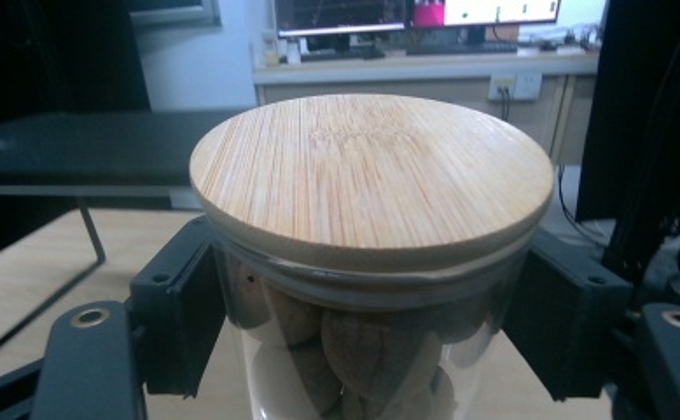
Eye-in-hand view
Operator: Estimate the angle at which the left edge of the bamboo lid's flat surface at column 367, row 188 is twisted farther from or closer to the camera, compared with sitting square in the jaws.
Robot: 1 deg farther
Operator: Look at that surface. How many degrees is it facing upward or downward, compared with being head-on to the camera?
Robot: 59 deg up
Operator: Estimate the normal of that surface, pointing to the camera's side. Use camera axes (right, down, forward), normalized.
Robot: x=0.02, y=-0.83, z=-0.56
